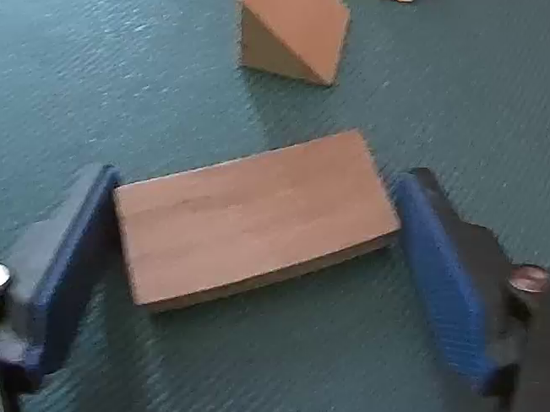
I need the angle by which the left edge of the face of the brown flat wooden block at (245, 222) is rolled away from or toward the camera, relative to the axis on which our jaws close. 0°
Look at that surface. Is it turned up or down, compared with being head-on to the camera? up
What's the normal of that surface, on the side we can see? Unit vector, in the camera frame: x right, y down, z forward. x=0.04, y=-0.36, z=-0.93
